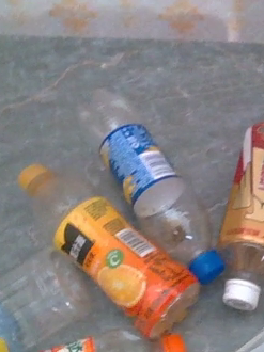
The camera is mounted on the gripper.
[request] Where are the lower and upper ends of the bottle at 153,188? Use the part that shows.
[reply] 212,280 and 92,92
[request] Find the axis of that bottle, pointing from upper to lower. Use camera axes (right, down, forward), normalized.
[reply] (0.46, 0.76, -0.45)
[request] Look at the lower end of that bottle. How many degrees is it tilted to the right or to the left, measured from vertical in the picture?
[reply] 33° to the right
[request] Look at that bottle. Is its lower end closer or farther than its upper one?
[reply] closer
